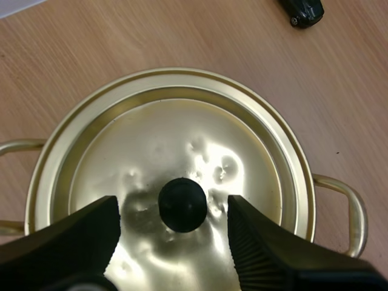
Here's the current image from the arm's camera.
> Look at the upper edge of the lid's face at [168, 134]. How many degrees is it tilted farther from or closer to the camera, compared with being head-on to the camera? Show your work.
Normal (right, down, forward): x=0.09, y=-0.20, z=-0.98
Result: farther by 14 deg
